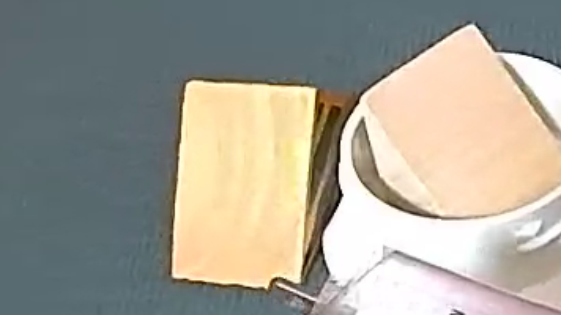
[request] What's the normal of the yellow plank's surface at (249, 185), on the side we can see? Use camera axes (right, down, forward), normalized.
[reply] [-0.39, -0.02, -0.92]
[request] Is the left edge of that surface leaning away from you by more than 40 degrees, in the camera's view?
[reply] no
